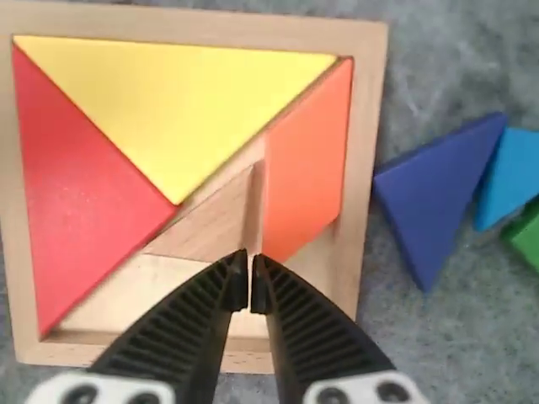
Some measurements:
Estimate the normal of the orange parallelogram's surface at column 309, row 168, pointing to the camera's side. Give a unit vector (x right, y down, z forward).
[0.02, 0.26, -0.96]
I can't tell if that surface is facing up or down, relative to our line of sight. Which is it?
Down
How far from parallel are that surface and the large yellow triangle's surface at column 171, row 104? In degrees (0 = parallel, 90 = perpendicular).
2 degrees
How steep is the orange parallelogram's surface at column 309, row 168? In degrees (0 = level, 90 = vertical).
1 degree
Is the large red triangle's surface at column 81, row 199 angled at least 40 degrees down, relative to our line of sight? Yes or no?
No
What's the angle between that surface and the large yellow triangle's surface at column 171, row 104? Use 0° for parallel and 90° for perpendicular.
1 degree
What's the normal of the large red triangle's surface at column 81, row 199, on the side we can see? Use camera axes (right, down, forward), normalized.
[-0.01, 0.24, -0.97]
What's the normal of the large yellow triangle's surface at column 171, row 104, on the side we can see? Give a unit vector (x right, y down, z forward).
[0.02, 0.23, -0.97]
